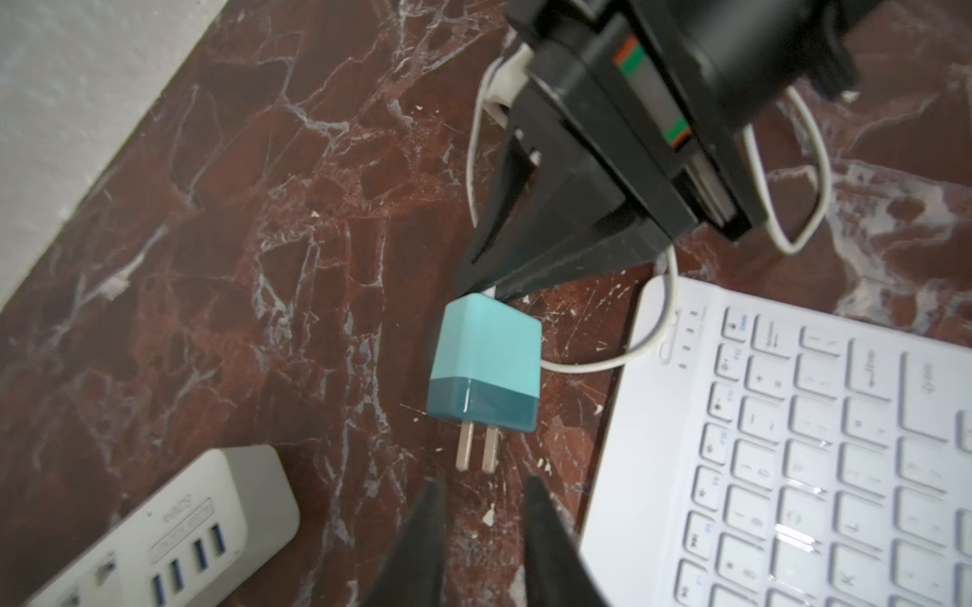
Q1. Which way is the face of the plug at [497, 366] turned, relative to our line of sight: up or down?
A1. up

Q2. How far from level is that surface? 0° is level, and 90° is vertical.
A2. 47 deg

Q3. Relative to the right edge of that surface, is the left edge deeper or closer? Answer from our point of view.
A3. closer

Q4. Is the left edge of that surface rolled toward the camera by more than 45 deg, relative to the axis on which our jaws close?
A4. no

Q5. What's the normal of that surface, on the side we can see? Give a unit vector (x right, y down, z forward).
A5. (0.56, -0.29, -0.77)

